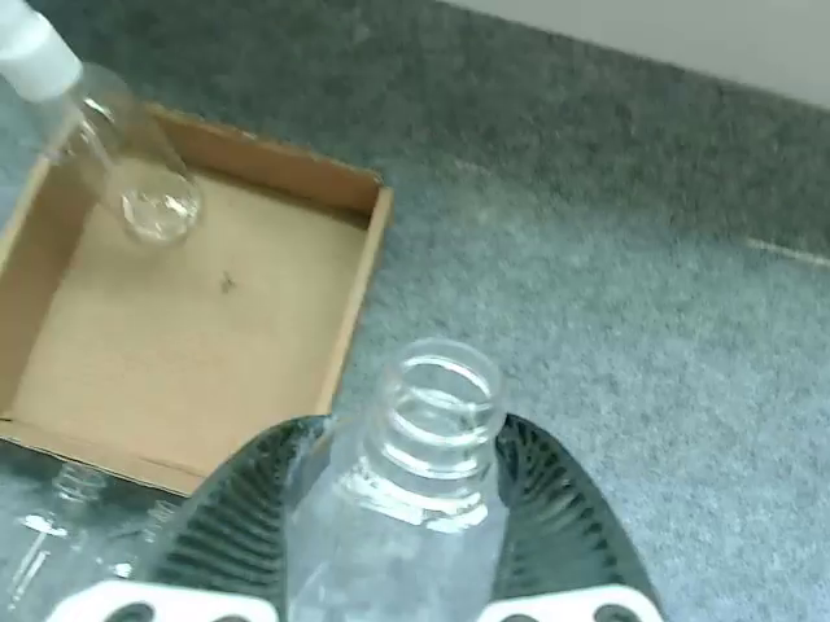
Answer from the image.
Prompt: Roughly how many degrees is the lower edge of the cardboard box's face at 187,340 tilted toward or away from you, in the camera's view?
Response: toward me by 10 degrees

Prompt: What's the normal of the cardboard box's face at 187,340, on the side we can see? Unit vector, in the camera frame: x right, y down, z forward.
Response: [0.05, -0.22, -0.97]

